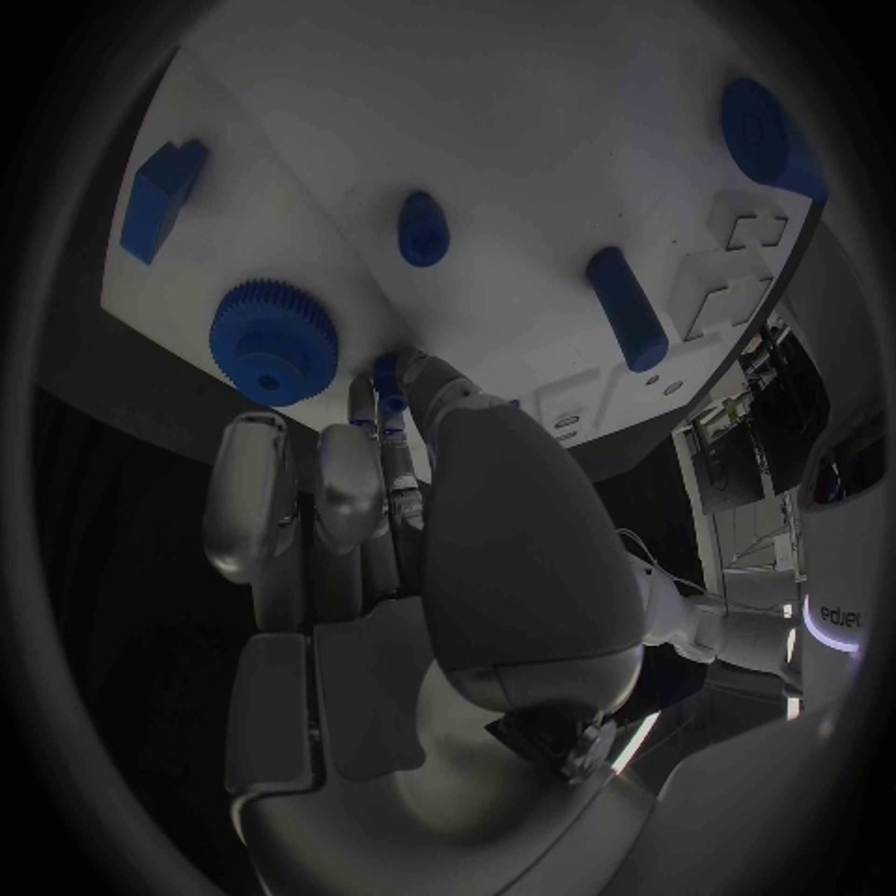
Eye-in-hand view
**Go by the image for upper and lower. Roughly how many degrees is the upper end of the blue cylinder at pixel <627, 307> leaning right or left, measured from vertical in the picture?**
24° left.

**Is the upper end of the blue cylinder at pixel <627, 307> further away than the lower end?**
Yes.

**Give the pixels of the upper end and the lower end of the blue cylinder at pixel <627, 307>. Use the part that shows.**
<599, 251> and <651, 367>

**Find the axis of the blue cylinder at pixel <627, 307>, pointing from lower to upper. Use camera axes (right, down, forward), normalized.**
x=-0.17, y=-0.95, z=0.27

